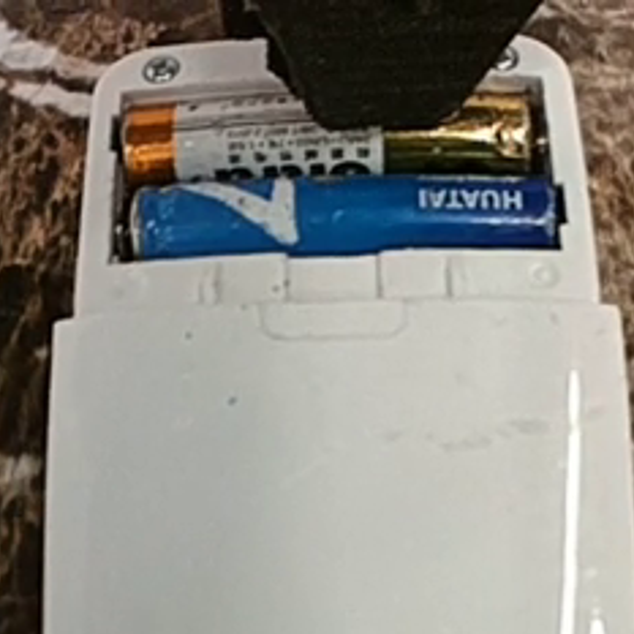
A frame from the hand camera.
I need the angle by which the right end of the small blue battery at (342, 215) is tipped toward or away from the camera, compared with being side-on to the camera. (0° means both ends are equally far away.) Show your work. Ends: right (556, 215); left (129, 230)
Axis, left to right (right, down, forward): (1.00, -0.04, -0.04)
Result: 1 degree toward
